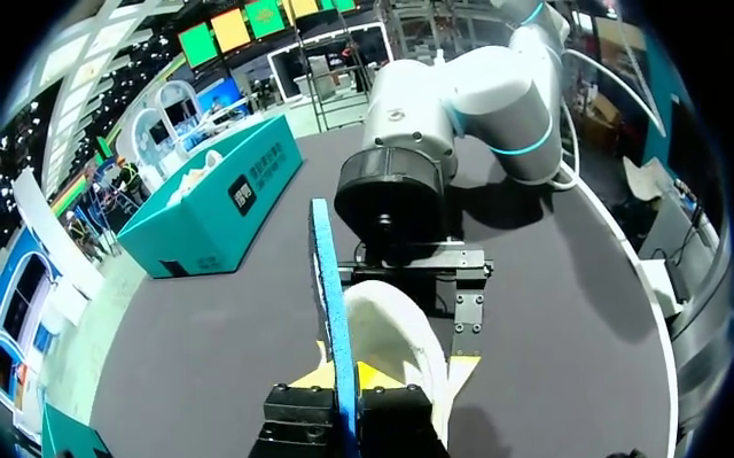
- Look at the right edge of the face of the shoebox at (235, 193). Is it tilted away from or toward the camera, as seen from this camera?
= away from the camera
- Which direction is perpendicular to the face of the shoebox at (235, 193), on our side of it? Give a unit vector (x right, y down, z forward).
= (0.97, -0.09, -0.23)
